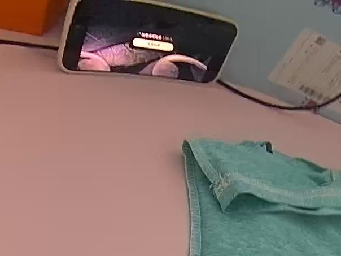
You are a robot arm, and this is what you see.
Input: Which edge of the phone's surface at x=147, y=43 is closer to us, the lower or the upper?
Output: upper
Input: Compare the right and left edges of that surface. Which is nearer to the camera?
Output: left
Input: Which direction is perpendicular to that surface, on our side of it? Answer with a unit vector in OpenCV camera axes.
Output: [0.40, 0.51, -0.76]
